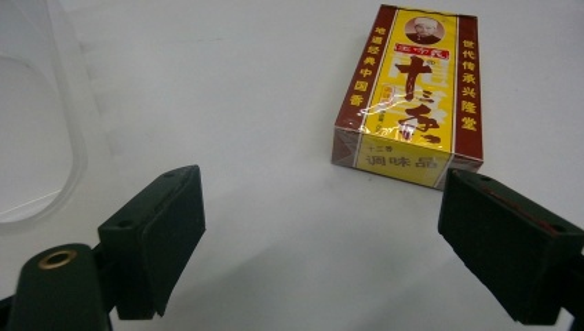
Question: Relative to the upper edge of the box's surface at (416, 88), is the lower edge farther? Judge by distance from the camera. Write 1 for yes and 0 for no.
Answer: 0

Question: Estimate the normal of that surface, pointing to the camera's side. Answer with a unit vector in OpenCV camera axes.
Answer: [-0.03, -0.62, -0.79]

